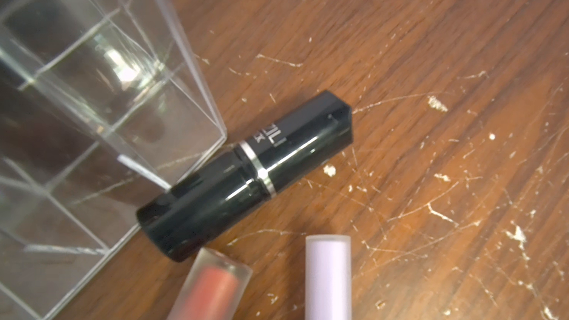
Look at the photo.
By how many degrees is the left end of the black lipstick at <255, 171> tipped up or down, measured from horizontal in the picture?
34° down
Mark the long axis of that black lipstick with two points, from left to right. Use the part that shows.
<151, 241> and <350, 108>
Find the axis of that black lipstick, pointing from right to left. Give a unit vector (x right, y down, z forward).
(-0.83, 0.52, -0.19)
